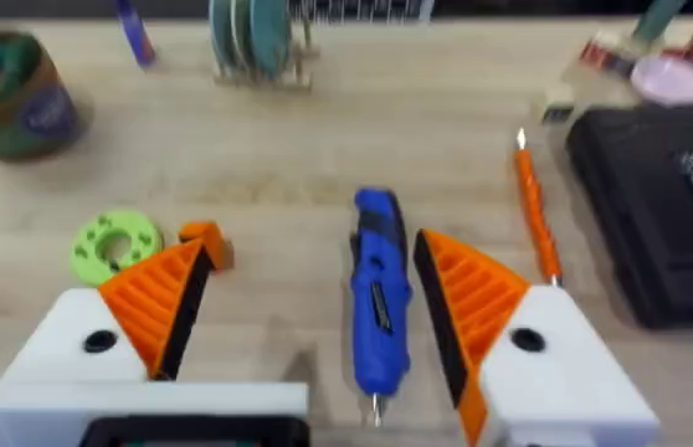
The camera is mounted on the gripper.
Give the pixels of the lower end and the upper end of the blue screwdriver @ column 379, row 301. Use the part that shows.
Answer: column 378, row 426 and column 380, row 187
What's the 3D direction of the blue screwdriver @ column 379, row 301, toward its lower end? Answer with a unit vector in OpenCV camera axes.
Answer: x=-0.04, y=0.86, z=-0.51
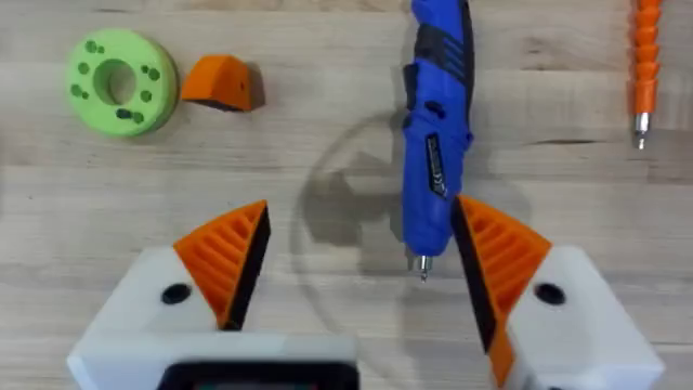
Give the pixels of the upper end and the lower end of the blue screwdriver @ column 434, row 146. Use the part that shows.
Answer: column 449, row 0 and column 420, row 280
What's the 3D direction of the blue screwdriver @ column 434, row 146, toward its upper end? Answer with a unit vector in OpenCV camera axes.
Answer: x=0.09, y=-0.99, z=-0.07
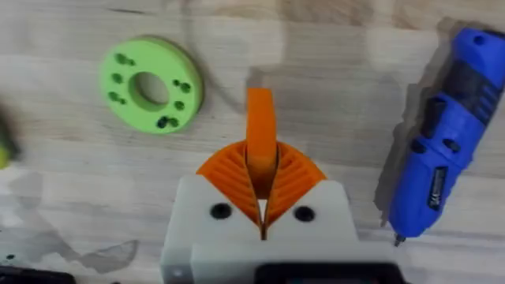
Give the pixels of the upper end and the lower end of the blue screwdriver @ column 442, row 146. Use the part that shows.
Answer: column 493, row 30 and column 397, row 246
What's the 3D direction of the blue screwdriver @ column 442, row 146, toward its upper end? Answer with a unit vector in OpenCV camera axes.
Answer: x=0.09, y=-0.88, z=-0.47
